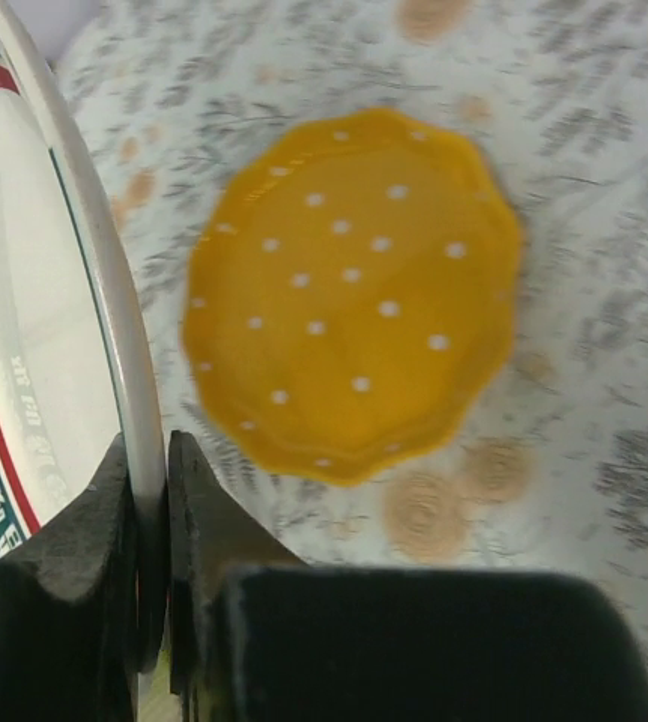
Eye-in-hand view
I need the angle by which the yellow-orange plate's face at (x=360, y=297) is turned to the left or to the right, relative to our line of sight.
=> left by 27°
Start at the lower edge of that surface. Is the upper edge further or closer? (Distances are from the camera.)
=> further
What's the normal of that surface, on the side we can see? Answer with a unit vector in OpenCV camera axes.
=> x=-0.50, y=-0.07, z=-0.86
